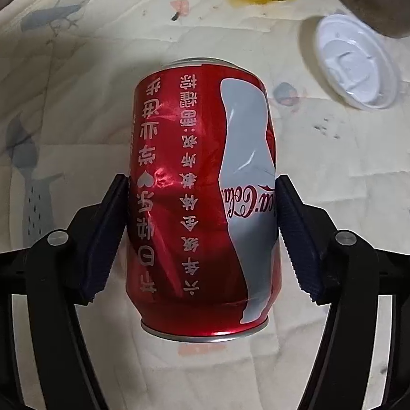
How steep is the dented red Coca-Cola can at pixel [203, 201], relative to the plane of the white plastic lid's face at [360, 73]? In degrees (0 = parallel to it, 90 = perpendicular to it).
5°
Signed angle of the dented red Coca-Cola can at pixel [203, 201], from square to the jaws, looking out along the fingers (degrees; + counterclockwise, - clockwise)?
0
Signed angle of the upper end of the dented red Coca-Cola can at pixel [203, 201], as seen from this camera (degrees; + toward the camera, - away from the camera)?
-3
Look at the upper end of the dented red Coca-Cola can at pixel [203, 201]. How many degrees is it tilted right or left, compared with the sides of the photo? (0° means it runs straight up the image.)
0°
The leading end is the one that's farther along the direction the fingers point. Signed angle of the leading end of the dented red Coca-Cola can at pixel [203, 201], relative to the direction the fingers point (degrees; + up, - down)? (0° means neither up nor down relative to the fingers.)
53
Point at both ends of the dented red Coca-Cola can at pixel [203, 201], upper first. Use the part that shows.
[203, 57] and [203, 342]
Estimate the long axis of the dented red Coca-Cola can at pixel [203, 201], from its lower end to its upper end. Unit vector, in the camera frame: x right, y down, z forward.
(0.00, -1.00, 0.03)
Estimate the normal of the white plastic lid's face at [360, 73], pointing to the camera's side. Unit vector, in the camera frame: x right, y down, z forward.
(0.21, -0.13, -0.97)
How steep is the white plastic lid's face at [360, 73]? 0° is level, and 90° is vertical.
0°
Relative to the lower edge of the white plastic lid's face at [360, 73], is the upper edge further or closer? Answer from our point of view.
further
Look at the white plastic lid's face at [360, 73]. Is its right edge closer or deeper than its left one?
deeper
